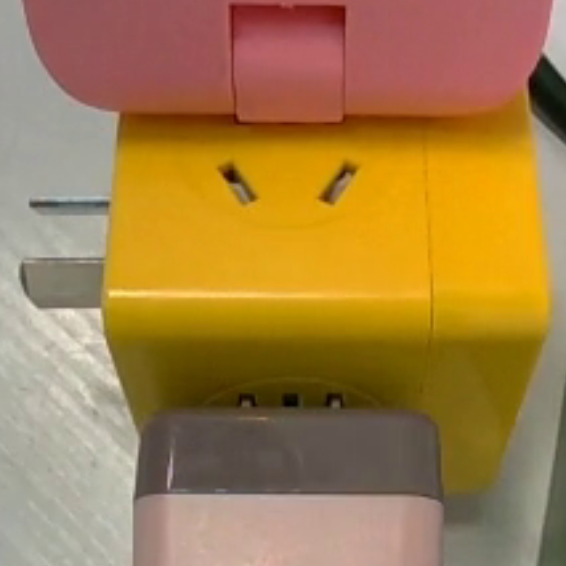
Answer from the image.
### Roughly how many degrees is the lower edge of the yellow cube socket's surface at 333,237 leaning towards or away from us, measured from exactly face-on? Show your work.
Normal (right, down, forward): (-0.02, -0.51, -0.86)
Result: Towards us by 33°.

